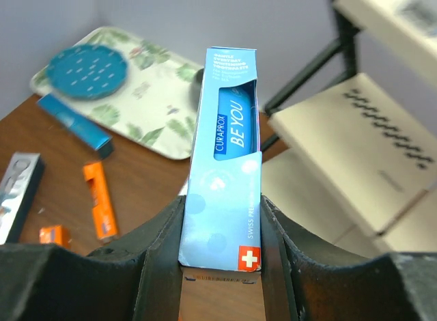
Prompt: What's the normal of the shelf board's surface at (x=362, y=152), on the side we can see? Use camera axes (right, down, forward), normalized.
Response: (0.16, -0.52, -0.84)

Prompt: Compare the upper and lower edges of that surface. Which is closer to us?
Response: lower

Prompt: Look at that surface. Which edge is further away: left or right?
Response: right

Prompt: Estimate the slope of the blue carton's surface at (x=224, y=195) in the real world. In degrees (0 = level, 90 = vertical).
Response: 9°

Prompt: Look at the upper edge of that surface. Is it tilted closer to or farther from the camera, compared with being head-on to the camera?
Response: farther

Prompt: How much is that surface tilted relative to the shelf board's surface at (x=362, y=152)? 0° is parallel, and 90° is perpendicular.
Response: 9°

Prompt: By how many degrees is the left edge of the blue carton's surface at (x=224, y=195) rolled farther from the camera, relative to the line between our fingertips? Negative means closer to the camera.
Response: -2

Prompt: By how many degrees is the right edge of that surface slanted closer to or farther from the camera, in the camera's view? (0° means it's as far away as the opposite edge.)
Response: 2° farther

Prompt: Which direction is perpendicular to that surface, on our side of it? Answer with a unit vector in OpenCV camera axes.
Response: (0.02, -0.57, -0.82)

